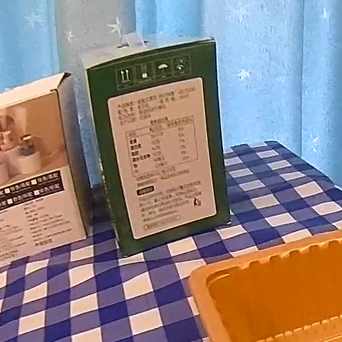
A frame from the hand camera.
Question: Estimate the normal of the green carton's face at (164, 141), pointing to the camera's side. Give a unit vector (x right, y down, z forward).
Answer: [0.21, 0.29, -0.93]

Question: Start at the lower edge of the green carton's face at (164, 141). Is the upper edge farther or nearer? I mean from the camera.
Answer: nearer

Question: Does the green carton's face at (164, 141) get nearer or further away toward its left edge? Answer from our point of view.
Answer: nearer

